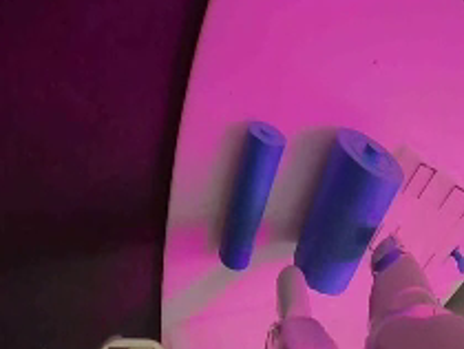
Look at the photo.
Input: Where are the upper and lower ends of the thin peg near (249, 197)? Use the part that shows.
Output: (272, 127) and (229, 268)
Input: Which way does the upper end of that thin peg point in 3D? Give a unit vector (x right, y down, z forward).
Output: (0.27, -0.84, -0.48)
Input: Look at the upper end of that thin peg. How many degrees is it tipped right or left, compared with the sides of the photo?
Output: 17° right.
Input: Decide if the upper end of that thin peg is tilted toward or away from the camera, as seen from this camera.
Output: Toward.
